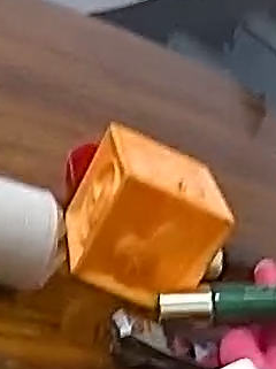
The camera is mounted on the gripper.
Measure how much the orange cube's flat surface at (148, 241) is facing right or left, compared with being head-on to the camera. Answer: right by 11°
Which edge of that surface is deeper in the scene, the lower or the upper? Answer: the lower edge
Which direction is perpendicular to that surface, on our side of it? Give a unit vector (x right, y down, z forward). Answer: x=0.17, y=0.40, z=-0.90
